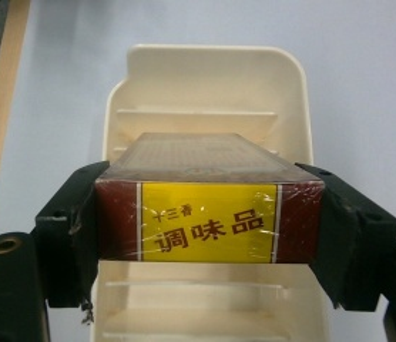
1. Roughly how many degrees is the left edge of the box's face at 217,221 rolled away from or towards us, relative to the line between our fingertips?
1 deg away from us.
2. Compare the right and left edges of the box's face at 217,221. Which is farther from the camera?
The right edge.
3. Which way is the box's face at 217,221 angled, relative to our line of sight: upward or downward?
Downward.
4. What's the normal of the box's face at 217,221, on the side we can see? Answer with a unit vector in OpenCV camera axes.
[0.08, 0.26, -0.96]
